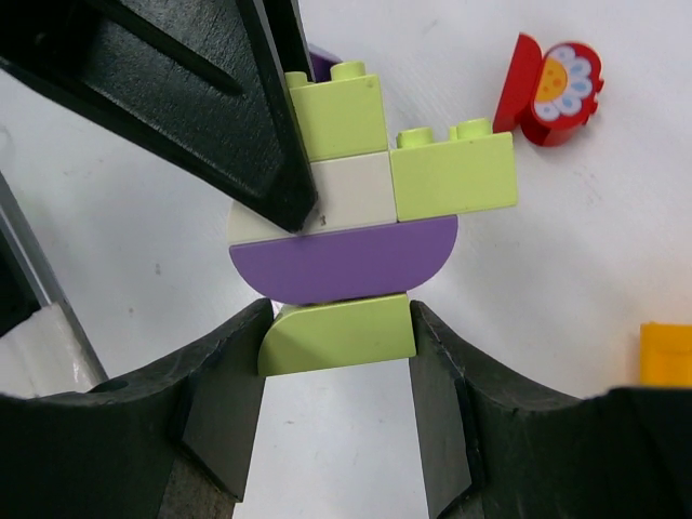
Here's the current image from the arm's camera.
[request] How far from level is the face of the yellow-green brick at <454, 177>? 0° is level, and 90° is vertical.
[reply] 20°
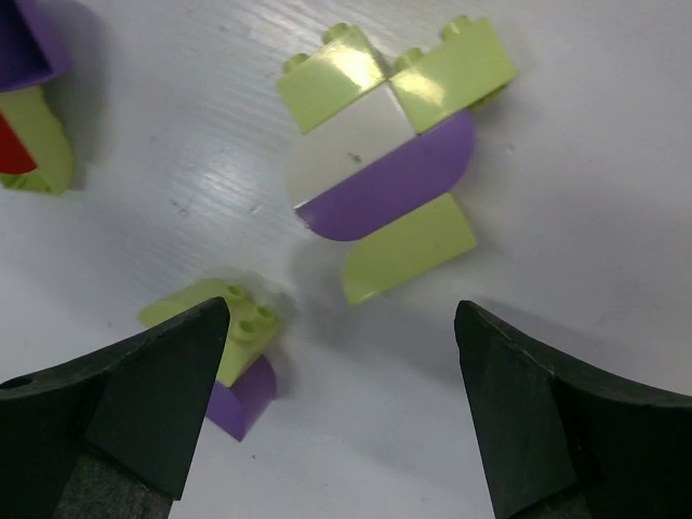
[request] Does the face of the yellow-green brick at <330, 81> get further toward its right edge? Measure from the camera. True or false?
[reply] false
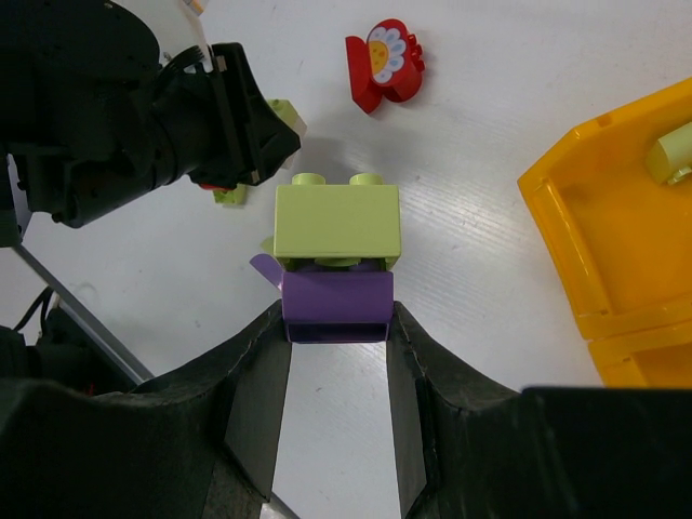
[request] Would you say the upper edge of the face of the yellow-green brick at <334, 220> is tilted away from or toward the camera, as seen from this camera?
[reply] away from the camera
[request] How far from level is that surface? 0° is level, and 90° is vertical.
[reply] 32°
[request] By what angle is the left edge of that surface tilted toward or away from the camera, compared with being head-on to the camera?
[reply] toward the camera by 2°
